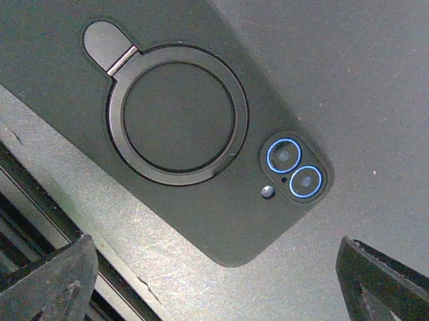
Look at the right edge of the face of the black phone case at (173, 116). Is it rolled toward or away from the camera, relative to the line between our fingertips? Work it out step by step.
Normal (right, down, forward): x=0.14, y=0.29, z=-0.95
Line between the fingertips: x=1.00, y=0.00, z=-0.02
Result: Away.

